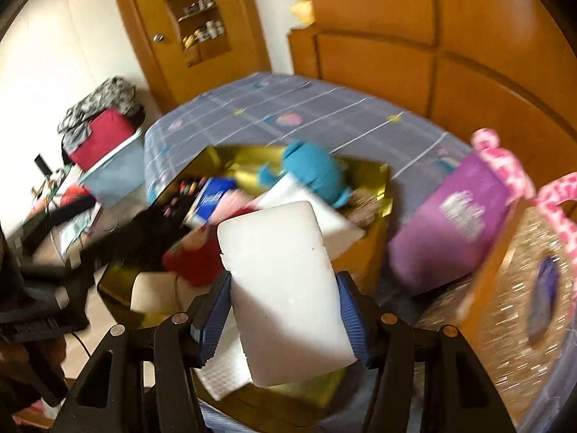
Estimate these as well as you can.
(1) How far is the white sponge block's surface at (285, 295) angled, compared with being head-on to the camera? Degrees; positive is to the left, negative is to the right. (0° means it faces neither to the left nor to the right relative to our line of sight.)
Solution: 1
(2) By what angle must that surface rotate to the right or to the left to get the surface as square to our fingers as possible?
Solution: turn it 2° right
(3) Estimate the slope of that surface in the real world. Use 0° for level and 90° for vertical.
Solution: 21°
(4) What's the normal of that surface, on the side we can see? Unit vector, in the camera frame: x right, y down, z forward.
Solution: [-0.01, -0.35, -0.94]
